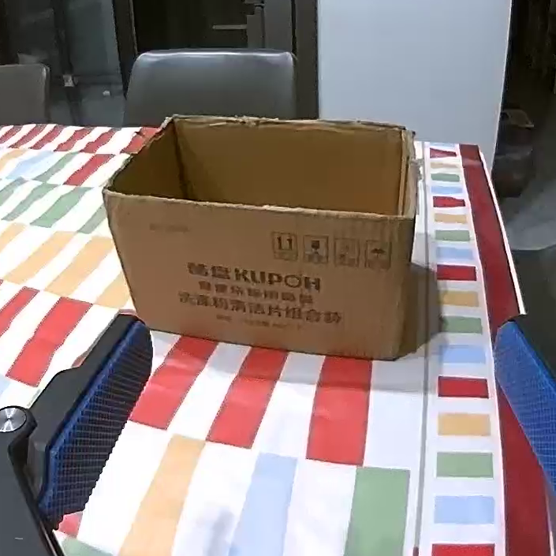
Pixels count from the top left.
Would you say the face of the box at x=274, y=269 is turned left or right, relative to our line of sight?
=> Left
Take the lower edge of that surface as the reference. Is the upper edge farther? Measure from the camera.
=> No
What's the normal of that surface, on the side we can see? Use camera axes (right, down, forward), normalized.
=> x=-0.23, y=0.67, z=-0.70
